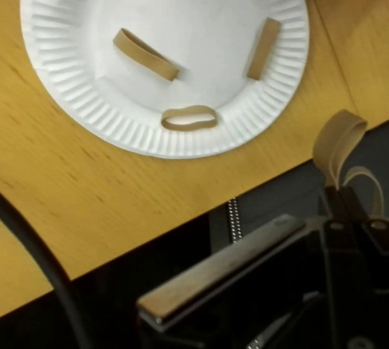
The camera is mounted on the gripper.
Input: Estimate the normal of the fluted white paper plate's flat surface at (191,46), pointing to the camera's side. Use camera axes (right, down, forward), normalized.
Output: x=0.00, y=0.63, z=-0.78
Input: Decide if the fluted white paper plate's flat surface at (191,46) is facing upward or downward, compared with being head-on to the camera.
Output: down
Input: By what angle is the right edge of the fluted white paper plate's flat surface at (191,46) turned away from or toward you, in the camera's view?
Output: toward by 1 degree
